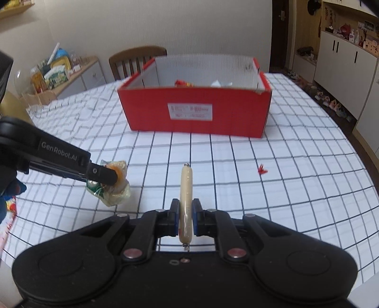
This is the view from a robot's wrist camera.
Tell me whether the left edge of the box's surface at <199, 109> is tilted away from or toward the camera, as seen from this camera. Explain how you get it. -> Normal (right, down, forward): [-0.18, 0.76, -0.62]
Result: away
